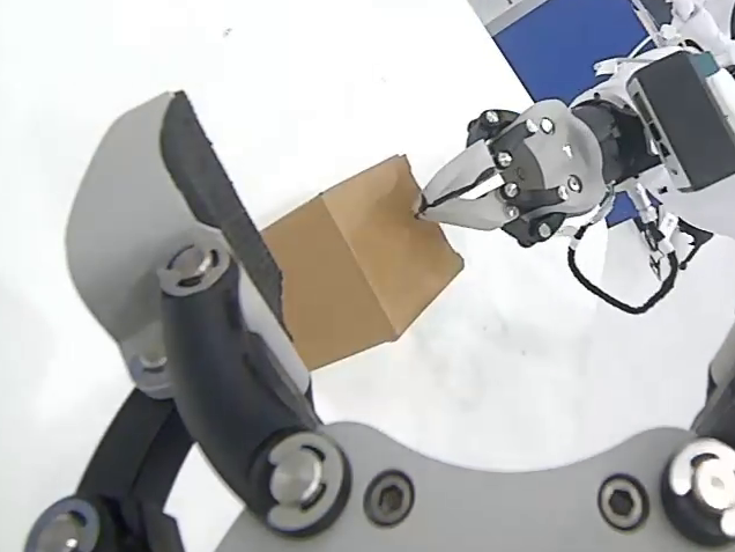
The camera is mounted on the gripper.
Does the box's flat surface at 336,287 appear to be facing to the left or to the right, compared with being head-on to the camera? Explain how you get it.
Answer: Normal (right, down, forward): (-0.43, 0.41, -0.81)
Result: to the left
